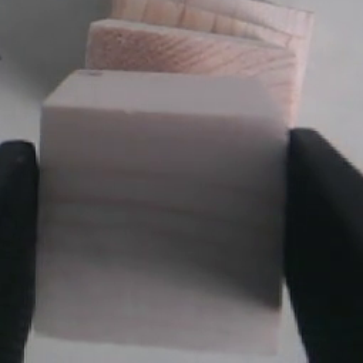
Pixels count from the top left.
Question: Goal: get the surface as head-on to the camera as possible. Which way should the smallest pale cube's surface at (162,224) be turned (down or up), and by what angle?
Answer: Turn it 19° up.

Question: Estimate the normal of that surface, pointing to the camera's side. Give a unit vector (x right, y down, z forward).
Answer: (0.01, 0.27, -0.96)

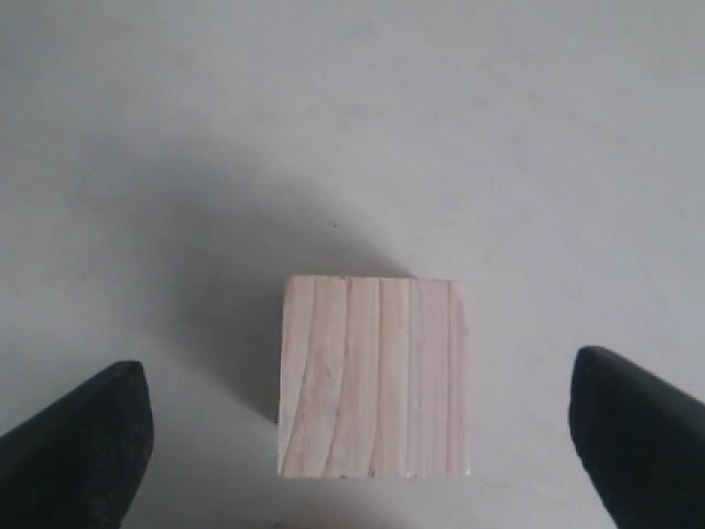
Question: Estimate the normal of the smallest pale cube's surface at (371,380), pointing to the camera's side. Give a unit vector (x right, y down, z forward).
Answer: (0.11, -0.07, -0.99)

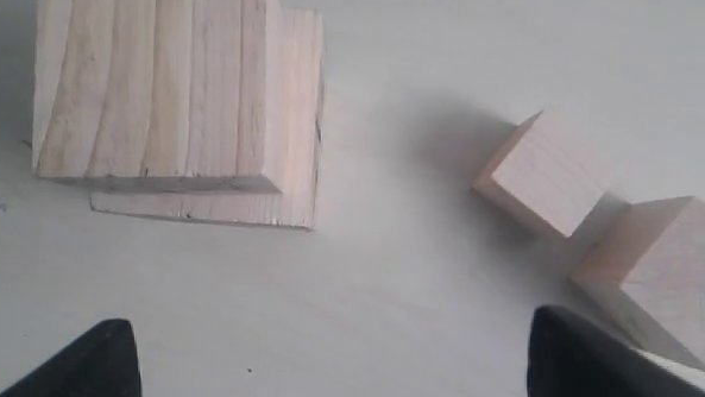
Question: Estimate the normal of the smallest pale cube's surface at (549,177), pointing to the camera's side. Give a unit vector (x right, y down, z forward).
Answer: (0.02, -0.11, -0.99)

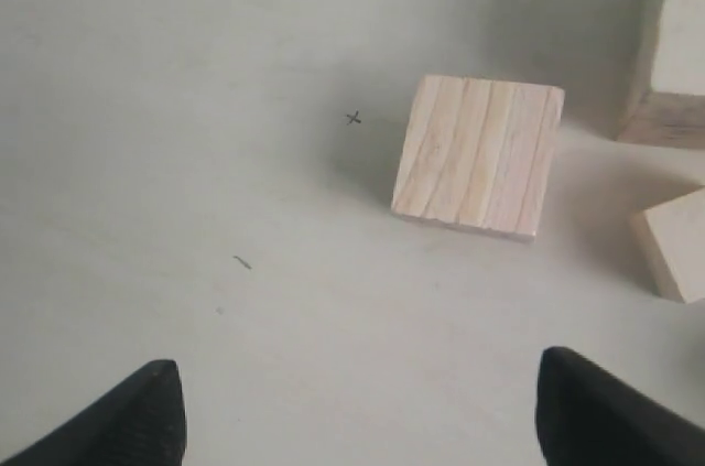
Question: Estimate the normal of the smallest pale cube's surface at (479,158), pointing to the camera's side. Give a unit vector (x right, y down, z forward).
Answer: (-0.28, -0.10, -0.96)

